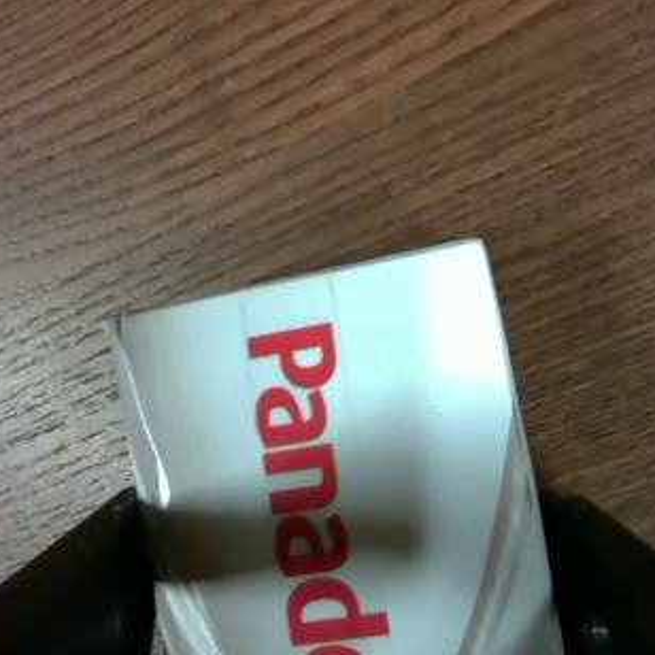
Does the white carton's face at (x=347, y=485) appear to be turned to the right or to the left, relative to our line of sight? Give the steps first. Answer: Normal (right, down, forward): (-0.19, 0.12, -0.97)
Result: To the left
